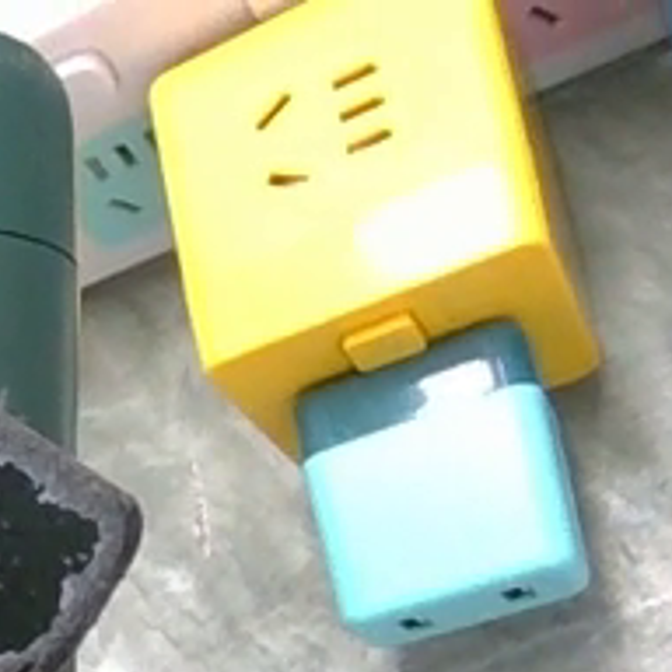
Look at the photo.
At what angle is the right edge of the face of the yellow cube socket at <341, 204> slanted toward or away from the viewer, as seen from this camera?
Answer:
toward the viewer by 19°
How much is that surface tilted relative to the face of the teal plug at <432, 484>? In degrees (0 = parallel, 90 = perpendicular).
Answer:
3°
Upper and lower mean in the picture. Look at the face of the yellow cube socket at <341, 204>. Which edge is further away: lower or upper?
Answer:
the upper edge
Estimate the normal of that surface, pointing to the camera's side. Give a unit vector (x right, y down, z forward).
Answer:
x=-0.29, y=-0.35, z=-0.89
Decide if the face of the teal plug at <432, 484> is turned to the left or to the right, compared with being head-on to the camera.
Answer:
to the left
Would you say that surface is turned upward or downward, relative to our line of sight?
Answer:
upward
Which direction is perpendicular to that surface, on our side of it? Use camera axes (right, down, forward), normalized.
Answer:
x=-0.27, y=-0.31, z=-0.91
